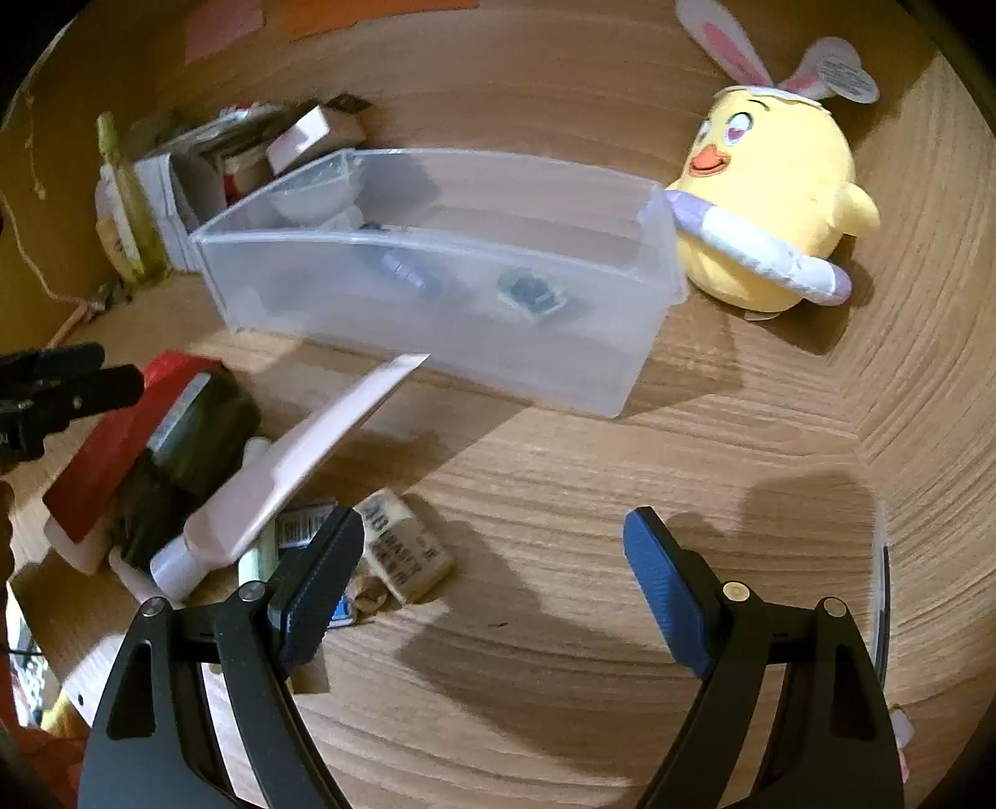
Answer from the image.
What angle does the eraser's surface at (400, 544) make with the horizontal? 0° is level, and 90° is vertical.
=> 0 deg.
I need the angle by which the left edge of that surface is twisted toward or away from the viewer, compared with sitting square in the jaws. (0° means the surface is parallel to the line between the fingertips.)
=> Toward by 1 deg.
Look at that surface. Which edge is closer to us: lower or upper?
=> Lower.
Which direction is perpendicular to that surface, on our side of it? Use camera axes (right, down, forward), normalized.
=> x=0.04, y=-0.65, z=-0.76
